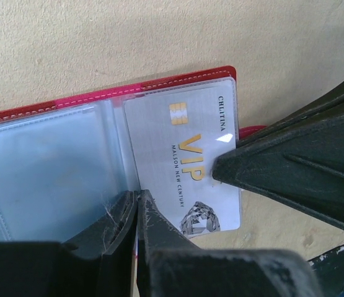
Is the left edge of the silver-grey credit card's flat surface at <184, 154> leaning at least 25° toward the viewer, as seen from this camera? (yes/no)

No.

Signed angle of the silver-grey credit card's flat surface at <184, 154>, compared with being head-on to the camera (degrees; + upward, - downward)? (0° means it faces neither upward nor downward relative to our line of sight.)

-20

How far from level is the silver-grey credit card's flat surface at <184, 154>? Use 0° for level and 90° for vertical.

14°.

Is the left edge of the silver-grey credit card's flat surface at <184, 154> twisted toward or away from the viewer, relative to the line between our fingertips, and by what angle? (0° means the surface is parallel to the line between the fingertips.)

9° toward.

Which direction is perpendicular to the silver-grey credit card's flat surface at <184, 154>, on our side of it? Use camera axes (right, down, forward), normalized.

(0.23, 0.31, -0.92)

